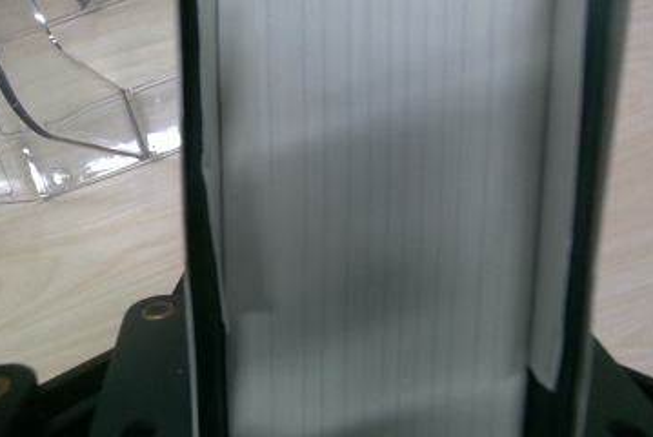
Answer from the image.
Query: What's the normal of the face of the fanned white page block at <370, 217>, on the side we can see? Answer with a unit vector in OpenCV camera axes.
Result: x=0.11, y=0.14, z=-0.98
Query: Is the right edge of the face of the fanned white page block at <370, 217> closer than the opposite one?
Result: No
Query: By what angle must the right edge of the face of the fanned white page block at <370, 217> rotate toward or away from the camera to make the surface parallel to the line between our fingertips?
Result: Turn it toward the camera by 1 degree
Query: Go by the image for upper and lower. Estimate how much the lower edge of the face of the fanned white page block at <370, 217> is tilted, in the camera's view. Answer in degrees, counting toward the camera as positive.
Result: -8
